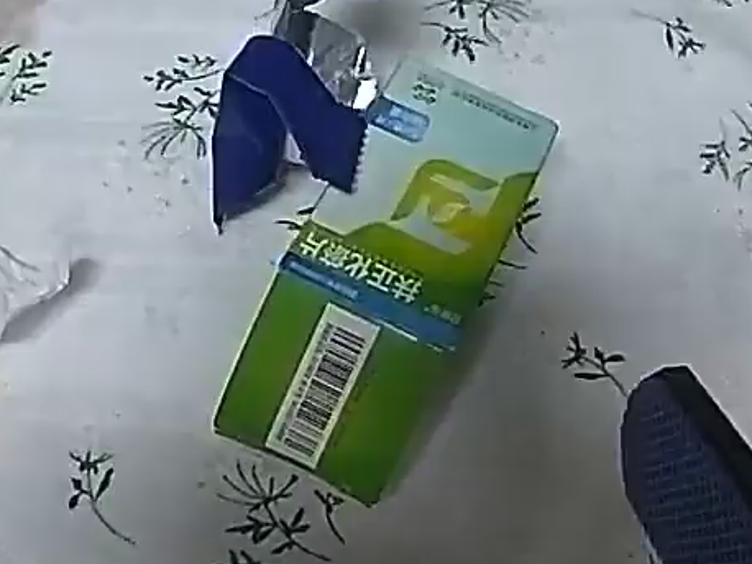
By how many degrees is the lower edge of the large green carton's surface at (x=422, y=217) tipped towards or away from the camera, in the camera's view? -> 26 degrees towards
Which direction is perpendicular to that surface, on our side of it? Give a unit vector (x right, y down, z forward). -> x=0.06, y=-0.39, z=-0.92
